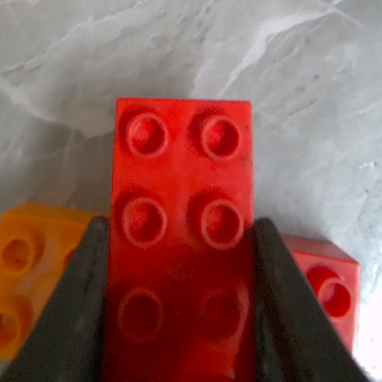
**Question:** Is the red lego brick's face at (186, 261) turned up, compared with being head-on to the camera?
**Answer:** no

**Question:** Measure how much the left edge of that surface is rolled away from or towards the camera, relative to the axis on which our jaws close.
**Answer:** towards by 2 degrees

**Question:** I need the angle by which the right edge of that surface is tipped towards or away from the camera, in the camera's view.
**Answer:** away by 3 degrees

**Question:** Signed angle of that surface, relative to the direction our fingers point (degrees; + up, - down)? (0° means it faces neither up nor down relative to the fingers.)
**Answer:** 45

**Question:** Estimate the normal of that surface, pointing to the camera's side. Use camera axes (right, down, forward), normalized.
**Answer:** x=0.07, y=0.08, z=-0.99

